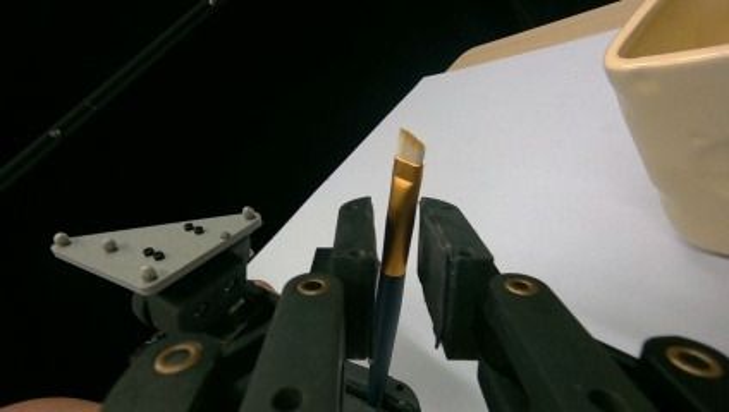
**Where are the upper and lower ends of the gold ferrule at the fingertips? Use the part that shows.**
(410,158) and (391,276)

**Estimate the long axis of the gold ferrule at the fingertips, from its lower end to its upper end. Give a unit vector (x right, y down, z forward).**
x=0.10, y=-0.91, z=-0.41

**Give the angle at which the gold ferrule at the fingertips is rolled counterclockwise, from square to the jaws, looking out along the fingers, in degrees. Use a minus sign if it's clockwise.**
-5

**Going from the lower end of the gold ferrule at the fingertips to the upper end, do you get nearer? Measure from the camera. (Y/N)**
Y

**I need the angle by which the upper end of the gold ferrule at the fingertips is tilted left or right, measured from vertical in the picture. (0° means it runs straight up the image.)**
9 deg right.

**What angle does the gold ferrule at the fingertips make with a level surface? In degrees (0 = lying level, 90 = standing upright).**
46 deg.

